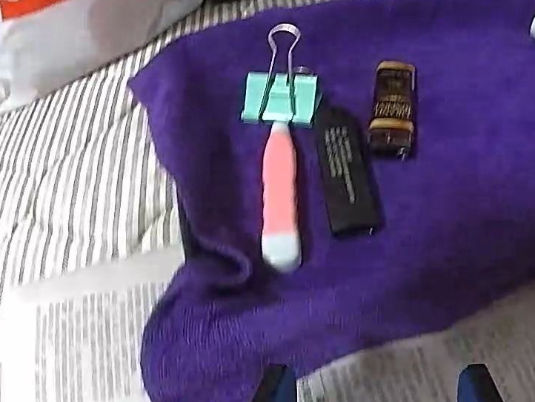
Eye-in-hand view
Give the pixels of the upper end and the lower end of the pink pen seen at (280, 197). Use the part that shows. (280, 121) and (281, 272)
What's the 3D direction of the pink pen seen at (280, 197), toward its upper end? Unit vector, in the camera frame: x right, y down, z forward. [0.00, -0.77, 0.64]
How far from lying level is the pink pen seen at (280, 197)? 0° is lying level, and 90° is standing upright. 1°
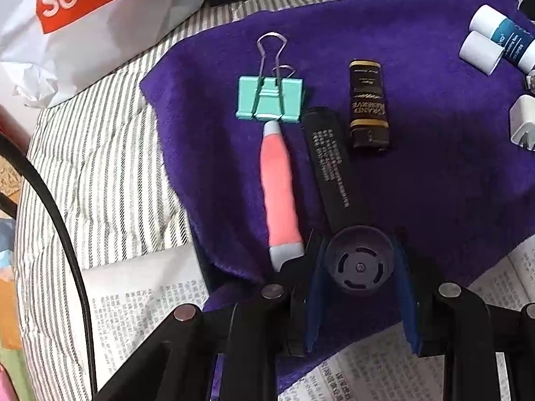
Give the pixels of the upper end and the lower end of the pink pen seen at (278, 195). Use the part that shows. (271, 121) and (290, 269)
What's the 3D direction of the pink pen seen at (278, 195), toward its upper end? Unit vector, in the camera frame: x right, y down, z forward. [-0.09, -0.90, 0.42]
